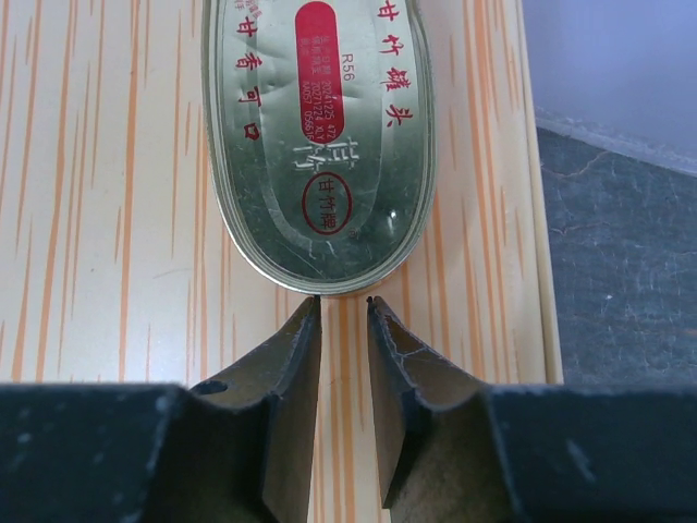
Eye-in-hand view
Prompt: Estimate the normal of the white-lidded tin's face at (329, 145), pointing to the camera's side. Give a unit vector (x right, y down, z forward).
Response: [0.05, 0.00, -1.00]

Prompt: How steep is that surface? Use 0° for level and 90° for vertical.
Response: 10 degrees

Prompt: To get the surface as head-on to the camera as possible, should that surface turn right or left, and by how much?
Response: 0 degrees

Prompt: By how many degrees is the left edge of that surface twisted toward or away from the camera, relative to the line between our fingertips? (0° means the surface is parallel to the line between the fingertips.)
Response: 3 degrees toward

